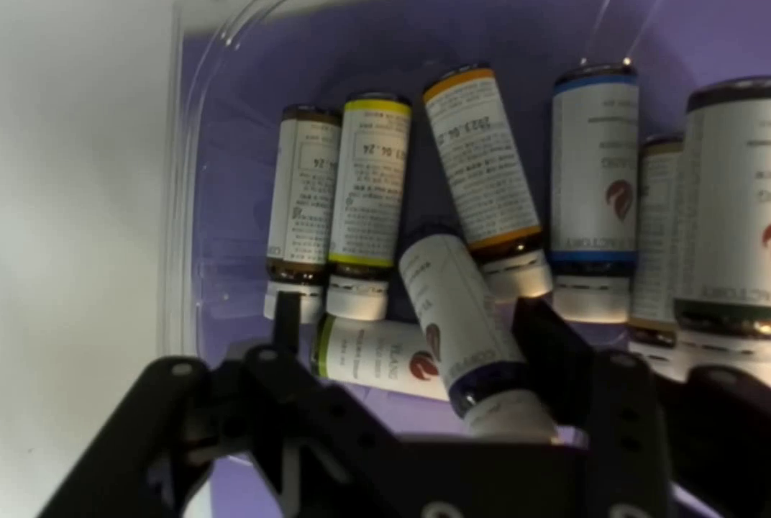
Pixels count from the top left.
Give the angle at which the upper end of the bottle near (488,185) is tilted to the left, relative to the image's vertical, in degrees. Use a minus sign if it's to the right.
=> 17
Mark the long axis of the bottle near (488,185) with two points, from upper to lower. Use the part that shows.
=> (453,69) and (521,299)
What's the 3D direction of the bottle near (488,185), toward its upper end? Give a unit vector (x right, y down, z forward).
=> x=-0.27, y=-0.96, z=0.01
